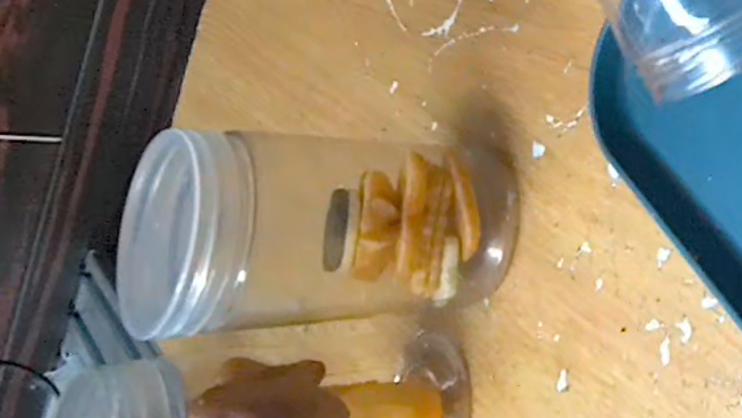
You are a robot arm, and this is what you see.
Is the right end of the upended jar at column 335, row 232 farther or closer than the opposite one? farther
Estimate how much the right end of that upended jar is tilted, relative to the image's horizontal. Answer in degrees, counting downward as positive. -3
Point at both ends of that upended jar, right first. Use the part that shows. column 516, row 223 and column 118, row 243
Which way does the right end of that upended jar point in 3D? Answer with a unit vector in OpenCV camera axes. [0.82, 0.02, 0.58]
